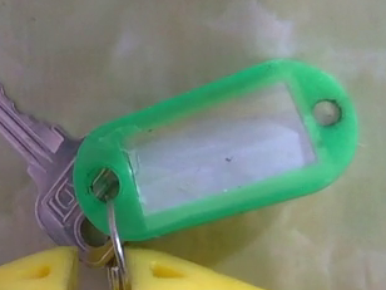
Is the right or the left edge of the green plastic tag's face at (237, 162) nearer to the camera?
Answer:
right
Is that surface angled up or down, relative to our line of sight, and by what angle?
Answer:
5° up
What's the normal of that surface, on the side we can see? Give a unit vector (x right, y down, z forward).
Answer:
x=-0.23, y=-0.11, z=-0.97
